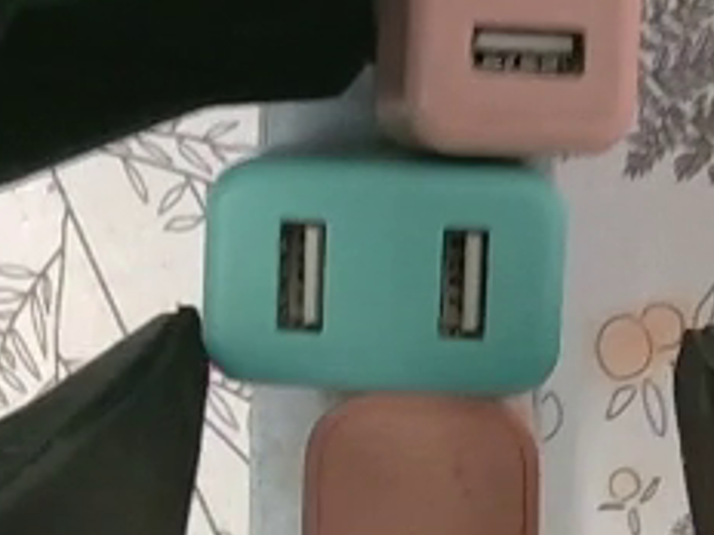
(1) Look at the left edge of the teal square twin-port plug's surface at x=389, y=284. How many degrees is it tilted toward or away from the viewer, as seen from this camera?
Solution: Away from the viewer by 3°.
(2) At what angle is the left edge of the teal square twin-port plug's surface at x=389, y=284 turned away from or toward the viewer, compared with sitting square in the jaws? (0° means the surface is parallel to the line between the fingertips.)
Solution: 0°.
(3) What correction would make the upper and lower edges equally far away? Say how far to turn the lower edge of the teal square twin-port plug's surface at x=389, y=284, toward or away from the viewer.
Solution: Turn it toward the viewer by 9°.
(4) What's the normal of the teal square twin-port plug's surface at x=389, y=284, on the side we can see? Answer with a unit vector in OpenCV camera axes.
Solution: [-0.08, 0.14, -0.99]
